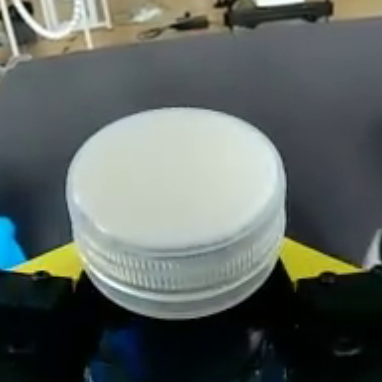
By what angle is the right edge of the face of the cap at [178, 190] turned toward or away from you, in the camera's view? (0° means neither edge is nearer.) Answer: 4 degrees toward me
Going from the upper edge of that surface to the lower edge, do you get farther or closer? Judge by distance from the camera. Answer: closer
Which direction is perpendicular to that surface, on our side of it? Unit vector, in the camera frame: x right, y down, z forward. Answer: x=-0.03, y=-0.62, z=-0.79
